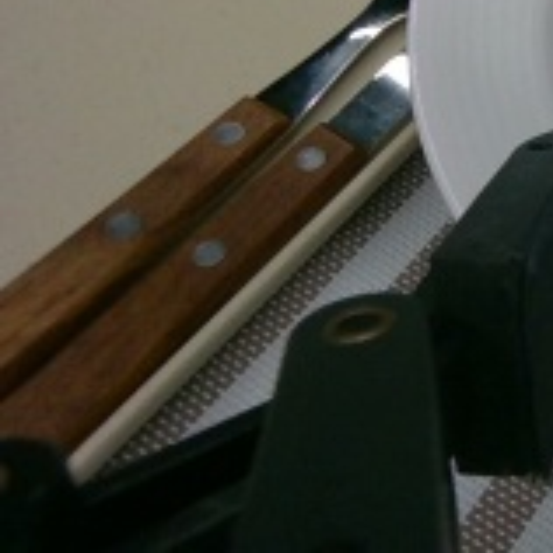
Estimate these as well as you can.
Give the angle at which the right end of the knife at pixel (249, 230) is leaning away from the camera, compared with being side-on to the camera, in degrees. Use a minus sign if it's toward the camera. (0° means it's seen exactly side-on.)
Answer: 11
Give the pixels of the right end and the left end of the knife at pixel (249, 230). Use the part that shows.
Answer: (422, 71) and (15, 441)
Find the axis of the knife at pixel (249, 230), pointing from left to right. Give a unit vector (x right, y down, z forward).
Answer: [0.66, -0.74, 0.15]
